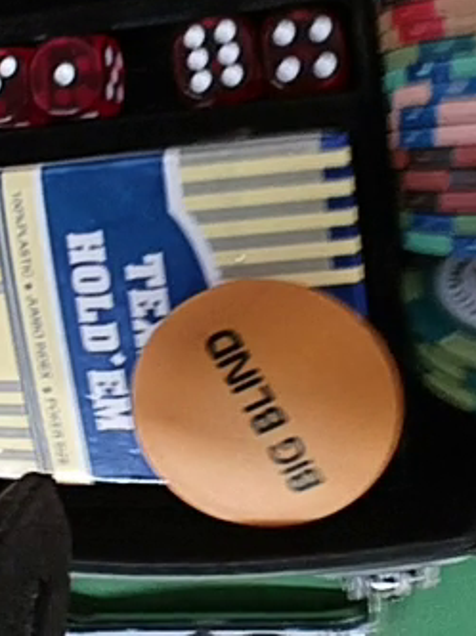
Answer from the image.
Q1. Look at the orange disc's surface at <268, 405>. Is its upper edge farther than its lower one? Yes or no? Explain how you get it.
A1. Normal (right, down, forward): x=-0.14, y=0.19, z=-0.97
Result: no

